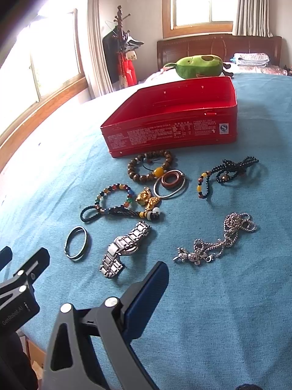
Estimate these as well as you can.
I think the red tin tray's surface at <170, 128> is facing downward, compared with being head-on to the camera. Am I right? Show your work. Normal (right, down, forward): [-0.22, 0.74, -0.64]
Result: Yes
